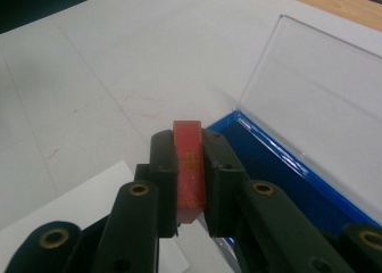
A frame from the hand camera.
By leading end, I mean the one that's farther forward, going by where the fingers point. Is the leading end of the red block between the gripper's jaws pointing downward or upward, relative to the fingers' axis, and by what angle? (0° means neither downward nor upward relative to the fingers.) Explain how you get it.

Ends: upper (187, 120); lower (193, 222)
Axis, lower to upper (right, down, forward): x=-0.06, y=-0.86, z=0.51
Fingers: x=-0.11, y=-0.31, z=0.94
Result: 41 deg upward

